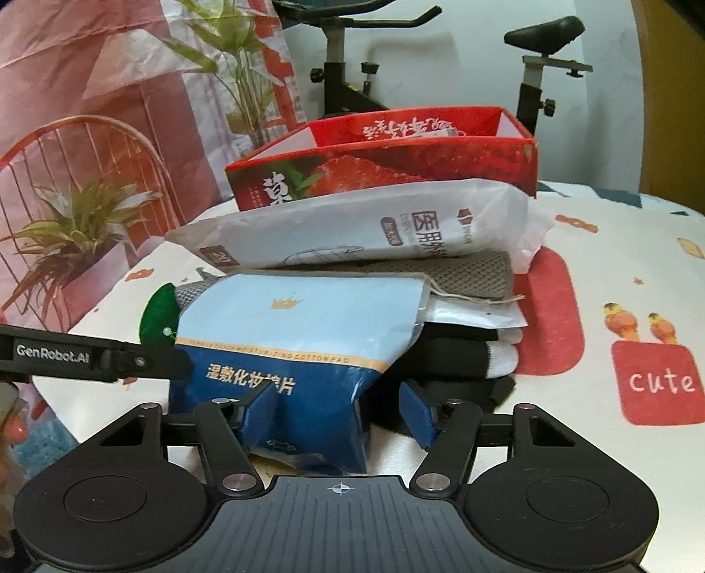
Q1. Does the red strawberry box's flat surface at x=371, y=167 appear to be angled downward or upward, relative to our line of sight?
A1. Downward.

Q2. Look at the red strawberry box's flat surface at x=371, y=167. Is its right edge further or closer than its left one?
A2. Closer.

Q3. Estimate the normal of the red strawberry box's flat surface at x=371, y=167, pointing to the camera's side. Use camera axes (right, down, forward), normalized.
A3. [-0.31, 0.60, -0.74]

